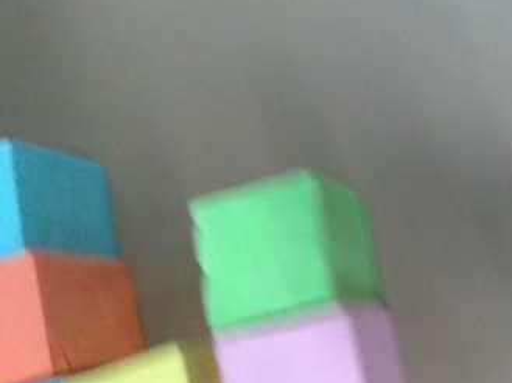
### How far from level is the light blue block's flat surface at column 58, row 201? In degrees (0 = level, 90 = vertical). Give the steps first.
Normal (right, down, forward): x=0.83, y=-0.33, z=-0.46
Up: x=-0.49, y=-0.19, z=-0.85
Result: 87 degrees

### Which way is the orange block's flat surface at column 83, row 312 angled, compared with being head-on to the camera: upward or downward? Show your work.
Normal (right, down, forward): x=0.84, y=-0.31, z=-0.45
Result: upward

